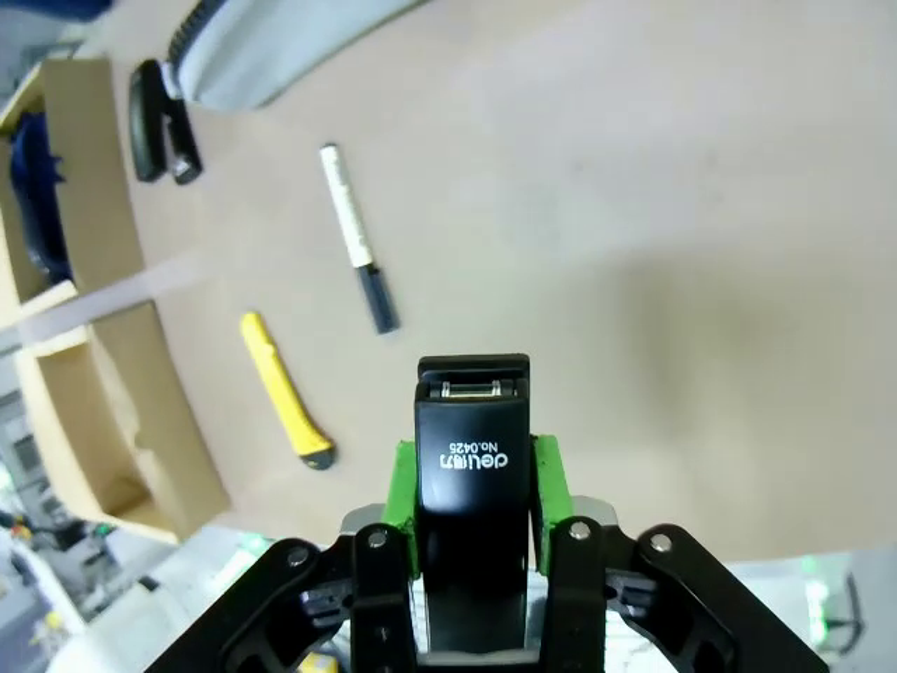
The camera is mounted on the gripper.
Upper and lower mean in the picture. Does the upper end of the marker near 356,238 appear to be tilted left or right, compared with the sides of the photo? left
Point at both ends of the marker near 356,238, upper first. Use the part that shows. 325,145 and 388,332
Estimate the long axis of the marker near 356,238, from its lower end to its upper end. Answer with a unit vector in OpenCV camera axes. [-0.32, -0.94, -0.14]
